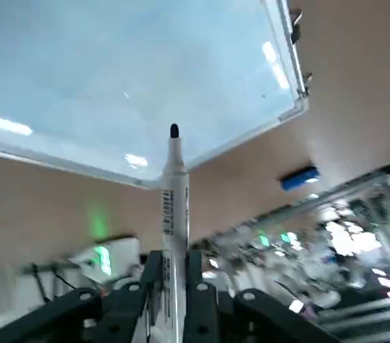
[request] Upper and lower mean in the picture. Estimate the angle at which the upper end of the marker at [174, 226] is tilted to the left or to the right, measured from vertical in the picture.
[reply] 0°
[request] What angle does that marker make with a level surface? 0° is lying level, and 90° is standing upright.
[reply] 65°
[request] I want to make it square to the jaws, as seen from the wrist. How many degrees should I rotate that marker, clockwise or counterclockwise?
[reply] Turn it 1° counterclockwise
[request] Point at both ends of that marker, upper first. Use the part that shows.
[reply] [175, 123] and [174, 342]
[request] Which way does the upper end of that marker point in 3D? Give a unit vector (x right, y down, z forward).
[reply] x=0.01, y=-1.00, z=0.04
